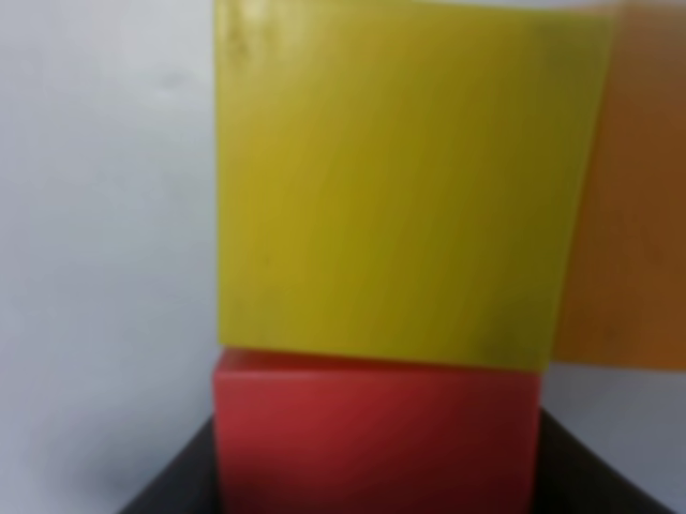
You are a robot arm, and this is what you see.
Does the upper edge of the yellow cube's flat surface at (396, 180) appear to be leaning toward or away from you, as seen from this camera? toward
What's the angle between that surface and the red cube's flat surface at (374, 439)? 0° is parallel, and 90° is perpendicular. 2 degrees
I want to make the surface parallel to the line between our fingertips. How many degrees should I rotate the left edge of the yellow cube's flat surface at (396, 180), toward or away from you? 0 degrees
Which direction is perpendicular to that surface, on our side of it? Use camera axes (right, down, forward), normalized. [0.01, 0.31, -0.95]
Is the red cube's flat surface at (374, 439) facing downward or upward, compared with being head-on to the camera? down
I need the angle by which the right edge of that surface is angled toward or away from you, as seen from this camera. 3 degrees away
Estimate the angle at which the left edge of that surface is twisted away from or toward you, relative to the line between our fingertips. 0 degrees
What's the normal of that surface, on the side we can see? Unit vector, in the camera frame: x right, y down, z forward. [0.00, 0.28, -0.96]
